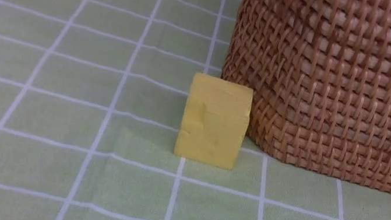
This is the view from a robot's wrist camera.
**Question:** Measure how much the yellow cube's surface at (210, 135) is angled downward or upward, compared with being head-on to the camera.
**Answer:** Down by 36 deg.

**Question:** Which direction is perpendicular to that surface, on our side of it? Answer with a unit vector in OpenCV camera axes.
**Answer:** x=-0.13, y=0.54, z=-0.83

